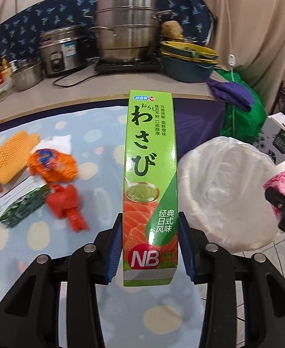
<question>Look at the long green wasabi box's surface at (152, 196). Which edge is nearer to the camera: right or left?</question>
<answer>Left</answer>
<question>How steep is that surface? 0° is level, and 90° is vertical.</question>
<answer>23 deg</answer>
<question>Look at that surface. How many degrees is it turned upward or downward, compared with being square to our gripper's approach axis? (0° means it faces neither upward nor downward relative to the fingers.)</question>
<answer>30 deg up</answer>
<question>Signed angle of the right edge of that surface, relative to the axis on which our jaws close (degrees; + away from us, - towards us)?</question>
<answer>9</answer>
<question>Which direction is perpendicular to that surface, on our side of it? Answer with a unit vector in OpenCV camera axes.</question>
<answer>(0.12, -0.24, -0.96)</answer>
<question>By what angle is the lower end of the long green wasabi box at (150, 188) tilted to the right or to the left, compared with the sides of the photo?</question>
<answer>1 deg left</answer>
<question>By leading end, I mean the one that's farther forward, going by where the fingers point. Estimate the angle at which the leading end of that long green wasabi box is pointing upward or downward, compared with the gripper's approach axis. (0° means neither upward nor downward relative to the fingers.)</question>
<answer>60 deg up</answer>
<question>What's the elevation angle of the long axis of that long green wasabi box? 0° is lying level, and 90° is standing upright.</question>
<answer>22 deg</answer>
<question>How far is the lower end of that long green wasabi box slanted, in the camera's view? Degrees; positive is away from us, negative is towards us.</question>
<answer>-13</answer>
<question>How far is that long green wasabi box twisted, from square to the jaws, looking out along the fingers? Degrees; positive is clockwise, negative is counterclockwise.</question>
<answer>0</answer>
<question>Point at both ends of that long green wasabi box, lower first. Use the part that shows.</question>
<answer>(149, 287) and (151, 89)</answer>
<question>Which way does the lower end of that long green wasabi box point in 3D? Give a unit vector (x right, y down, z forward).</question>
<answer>(-0.02, 0.97, -0.24)</answer>
